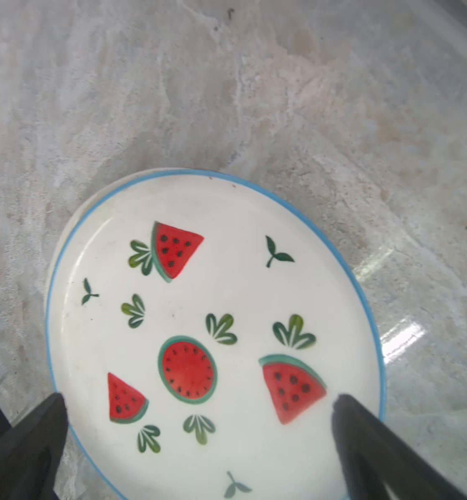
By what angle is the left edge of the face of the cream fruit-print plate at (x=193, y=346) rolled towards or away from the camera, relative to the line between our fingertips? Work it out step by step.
Normal (right, down, forward): (-0.23, 0.12, -0.97)
Line between the fingertips: (0.99, 0.00, 0.13)
Result: 20° away.

